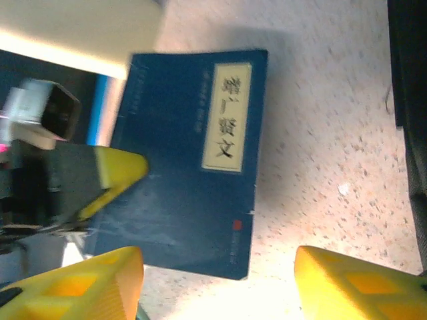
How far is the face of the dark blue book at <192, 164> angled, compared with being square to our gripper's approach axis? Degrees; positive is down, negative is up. -41
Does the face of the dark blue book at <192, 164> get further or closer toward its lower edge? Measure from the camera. closer
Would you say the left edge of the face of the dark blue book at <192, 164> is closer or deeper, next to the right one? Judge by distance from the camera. deeper
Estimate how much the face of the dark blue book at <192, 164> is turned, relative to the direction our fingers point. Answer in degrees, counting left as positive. 15
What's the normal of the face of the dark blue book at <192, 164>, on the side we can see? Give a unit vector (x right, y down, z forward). x=-0.21, y=-0.25, z=-0.94
